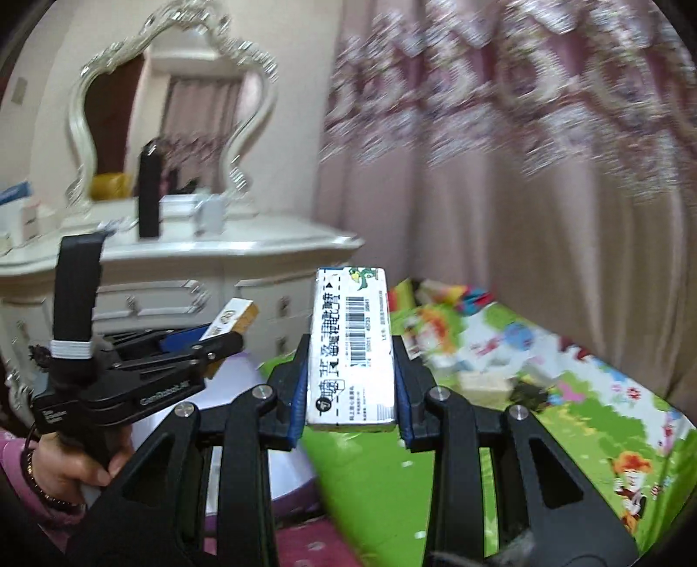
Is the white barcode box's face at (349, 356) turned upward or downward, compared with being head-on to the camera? Up.
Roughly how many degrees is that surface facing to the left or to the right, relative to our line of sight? 1° left.
